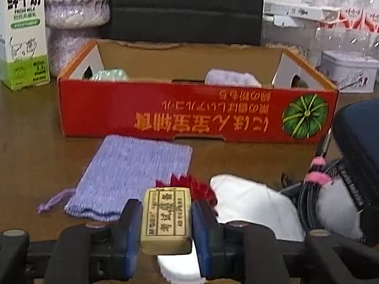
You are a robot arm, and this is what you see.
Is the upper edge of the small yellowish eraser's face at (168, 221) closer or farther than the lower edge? farther
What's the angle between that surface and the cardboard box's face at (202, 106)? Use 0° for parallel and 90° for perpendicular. 88 degrees
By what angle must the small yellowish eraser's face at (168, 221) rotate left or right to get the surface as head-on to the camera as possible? turn it 7 degrees right
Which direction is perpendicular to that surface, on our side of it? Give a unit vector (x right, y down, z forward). [-0.06, -0.86, -0.51]
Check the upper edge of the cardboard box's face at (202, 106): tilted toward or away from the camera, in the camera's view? toward
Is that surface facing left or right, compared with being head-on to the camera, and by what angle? 6 degrees right
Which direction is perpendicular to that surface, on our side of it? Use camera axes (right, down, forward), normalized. [0.06, 0.48, -0.88]
